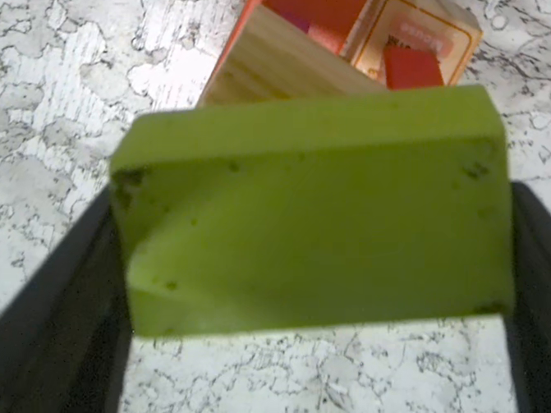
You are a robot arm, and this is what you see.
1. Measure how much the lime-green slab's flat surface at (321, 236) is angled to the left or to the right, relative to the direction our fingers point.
4° left
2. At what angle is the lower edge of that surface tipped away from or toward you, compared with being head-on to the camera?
35° away
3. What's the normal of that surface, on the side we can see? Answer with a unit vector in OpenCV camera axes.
(-0.12, 0.54, -0.83)
